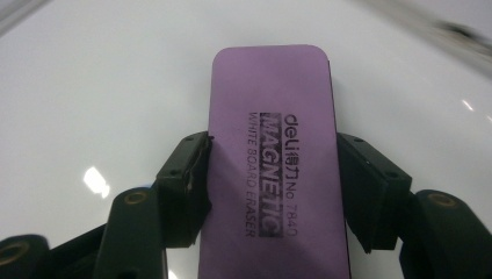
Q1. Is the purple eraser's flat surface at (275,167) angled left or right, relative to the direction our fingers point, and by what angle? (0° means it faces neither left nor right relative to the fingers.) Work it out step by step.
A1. Normal (right, down, forward): x=-0.09, y=-0.26, z=-0.96
Fingers: x=-0.01, y=-0.31, z=0.95
Result: left by 7 degrees

